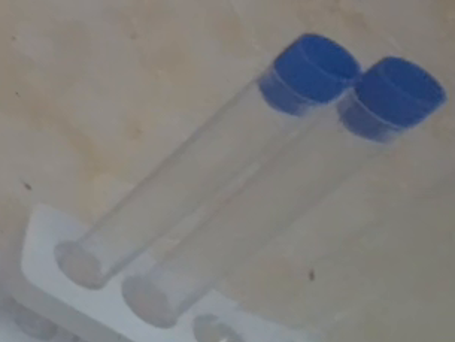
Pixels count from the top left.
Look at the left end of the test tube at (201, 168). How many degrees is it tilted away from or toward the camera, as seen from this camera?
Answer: 42° away.
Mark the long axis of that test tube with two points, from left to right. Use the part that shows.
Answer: (72, 280) and (343, 46)
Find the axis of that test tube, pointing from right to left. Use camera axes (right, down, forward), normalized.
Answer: x=-0.54, y=0.53, z=0.65
